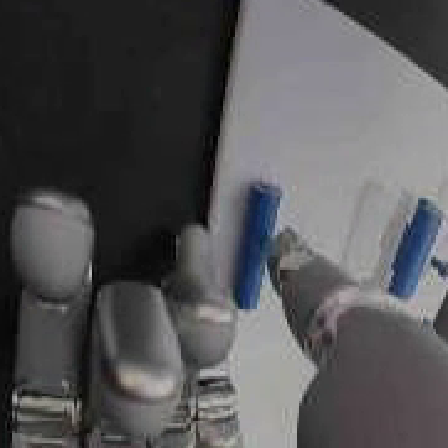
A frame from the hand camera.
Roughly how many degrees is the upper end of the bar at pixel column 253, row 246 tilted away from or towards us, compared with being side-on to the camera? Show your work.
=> Ends: upper column 266, row 182; lower column 241, row 310
Axis, lower to upper (right, down, forward): [0.17, -0.92, -0.36]
Result: 24° towards
